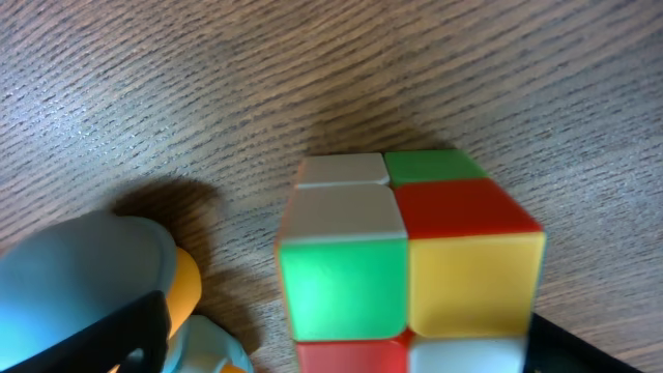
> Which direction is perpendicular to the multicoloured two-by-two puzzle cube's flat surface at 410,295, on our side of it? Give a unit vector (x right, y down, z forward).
(-0.02, 0.39, -0.92)
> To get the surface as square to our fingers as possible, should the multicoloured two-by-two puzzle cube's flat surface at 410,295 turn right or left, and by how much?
turn it 1° right
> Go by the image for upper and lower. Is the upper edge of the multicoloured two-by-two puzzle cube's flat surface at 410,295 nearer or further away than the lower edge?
nearer
